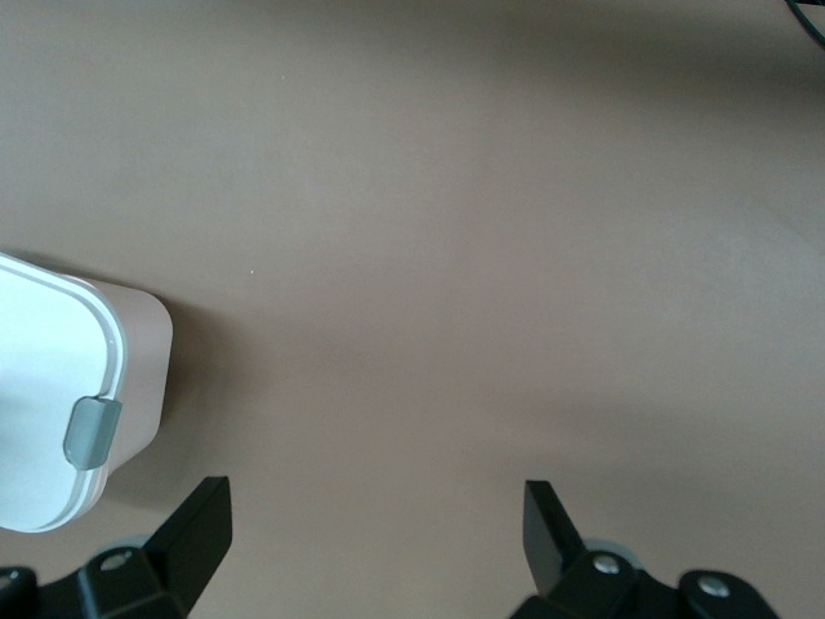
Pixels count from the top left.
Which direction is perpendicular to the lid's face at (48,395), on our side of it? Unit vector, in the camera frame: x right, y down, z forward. x=-0.08, y=0.06, z=-0.99
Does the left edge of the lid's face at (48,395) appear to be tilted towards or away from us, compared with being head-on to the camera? Away.
